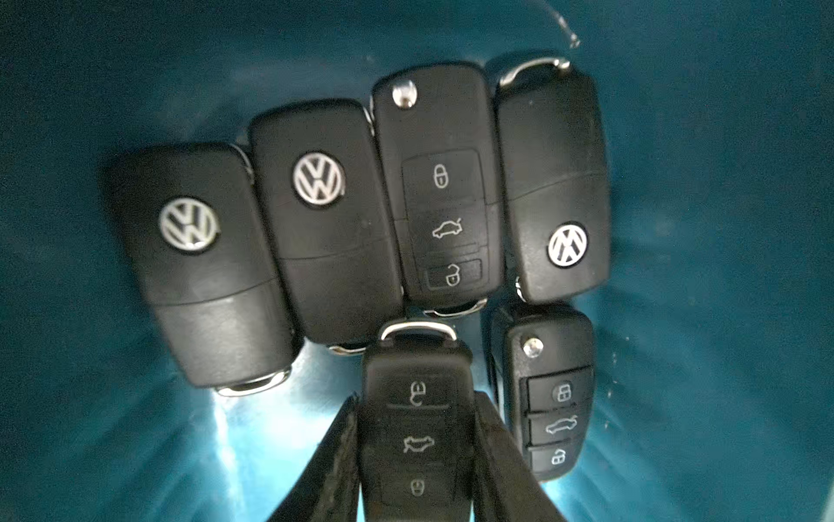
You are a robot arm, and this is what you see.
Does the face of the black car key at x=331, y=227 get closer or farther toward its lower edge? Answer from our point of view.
farther
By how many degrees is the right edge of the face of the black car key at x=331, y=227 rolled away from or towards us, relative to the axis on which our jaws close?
away from us by 9°
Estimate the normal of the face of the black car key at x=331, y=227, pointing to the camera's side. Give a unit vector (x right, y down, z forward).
x=0.16, y=0.28, z=-0.95
